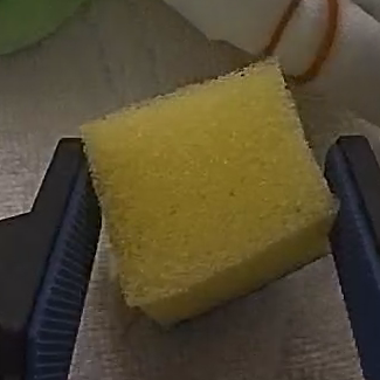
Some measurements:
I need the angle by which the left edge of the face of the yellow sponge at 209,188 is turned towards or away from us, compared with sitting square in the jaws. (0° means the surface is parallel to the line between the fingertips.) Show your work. Normal (right, down, forward): x=0.06, y=-0.21, z=-0.98
Line between the fingertips: x=1.00, y=0.01, z=-0.01
Result: 4° towards us.
